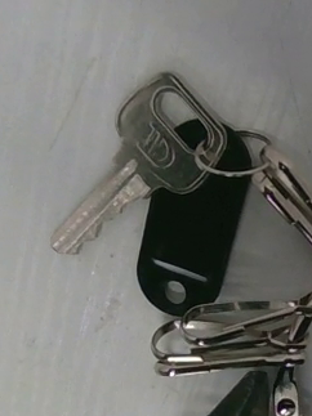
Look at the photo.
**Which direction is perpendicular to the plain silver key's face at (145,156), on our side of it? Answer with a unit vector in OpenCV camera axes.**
[-0.37, 0.14, -0.92]

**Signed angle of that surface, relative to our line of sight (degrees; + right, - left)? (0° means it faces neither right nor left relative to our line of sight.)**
-23

